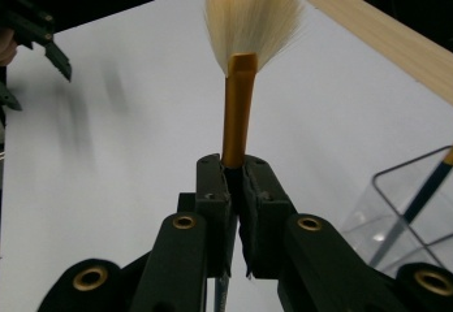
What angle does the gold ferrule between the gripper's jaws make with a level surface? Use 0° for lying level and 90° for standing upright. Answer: 67 degrees
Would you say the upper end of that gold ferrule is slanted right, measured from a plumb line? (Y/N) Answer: Y
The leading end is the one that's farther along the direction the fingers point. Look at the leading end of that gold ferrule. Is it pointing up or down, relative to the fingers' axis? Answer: down
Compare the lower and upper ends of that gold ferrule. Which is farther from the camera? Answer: lower
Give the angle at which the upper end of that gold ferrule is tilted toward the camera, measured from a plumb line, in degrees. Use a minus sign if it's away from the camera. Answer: -21
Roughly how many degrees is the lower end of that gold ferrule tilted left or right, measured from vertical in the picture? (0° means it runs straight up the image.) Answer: 5 degrees left
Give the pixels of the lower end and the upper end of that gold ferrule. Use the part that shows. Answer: (232,168) and (242,53)
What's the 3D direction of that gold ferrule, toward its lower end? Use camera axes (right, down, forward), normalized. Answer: [-0.06, 0.82, 0.57]
